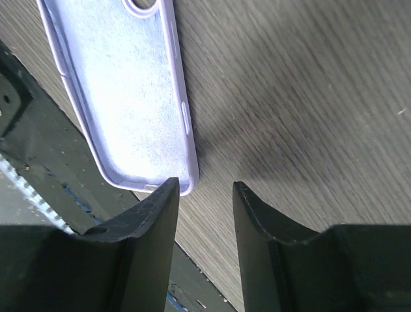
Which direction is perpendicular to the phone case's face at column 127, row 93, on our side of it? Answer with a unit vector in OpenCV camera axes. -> x=-0.33, y=0.47, z=-0.82
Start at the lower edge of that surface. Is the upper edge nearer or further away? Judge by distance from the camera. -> nearer
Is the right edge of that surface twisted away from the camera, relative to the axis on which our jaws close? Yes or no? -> no
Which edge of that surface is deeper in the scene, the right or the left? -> left
